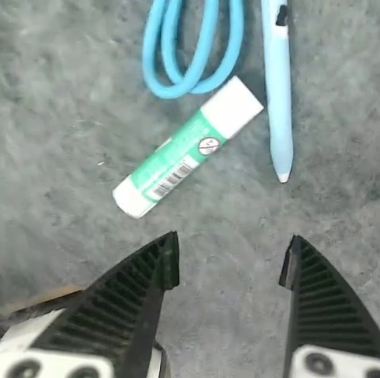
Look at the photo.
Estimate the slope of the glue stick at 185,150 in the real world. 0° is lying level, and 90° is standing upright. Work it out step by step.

Ends: right 250,92; left 121,208
Axis, left to right (right, down, forward): [0.73, -0.63, -0.29]
Up: [-0.04, 0.37, -0.93]
Result: 0°

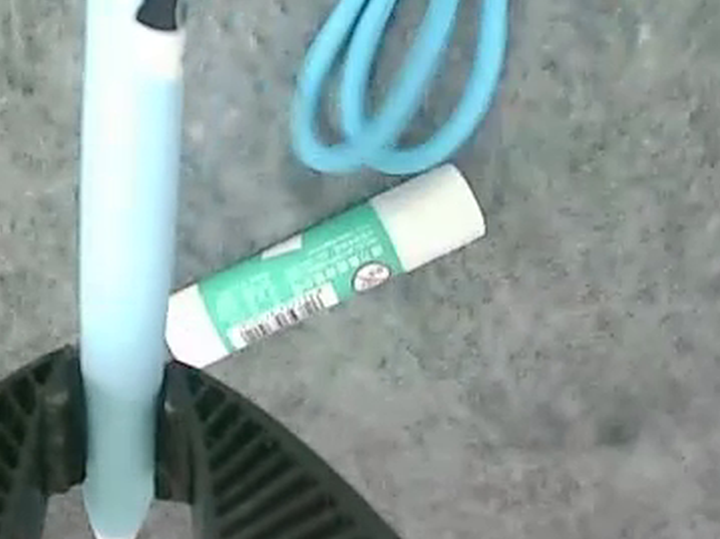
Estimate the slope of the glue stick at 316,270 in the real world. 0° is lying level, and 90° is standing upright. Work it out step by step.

Ends: right 474,193; left 166,343
Axis, left to right (right, down, forward): [0.90, -0.44, 0.04]
Up: [0.22, 0.36, -0.91]
Result: 0°

